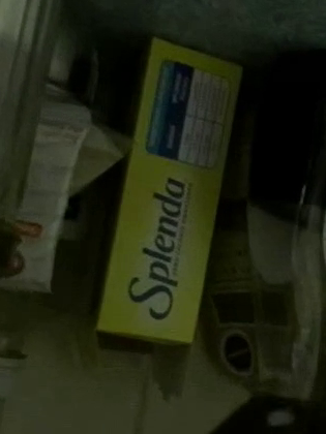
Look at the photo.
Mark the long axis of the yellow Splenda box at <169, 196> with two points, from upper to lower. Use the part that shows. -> <195, 48> and <145, 340>
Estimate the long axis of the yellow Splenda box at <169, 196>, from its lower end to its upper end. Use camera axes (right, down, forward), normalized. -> x=0.17, y=-0.98, z=0.14
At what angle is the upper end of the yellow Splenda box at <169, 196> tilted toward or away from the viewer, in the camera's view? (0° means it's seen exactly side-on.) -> 10 degrees away from the viewer
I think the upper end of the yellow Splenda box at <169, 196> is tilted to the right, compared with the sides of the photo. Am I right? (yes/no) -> yes
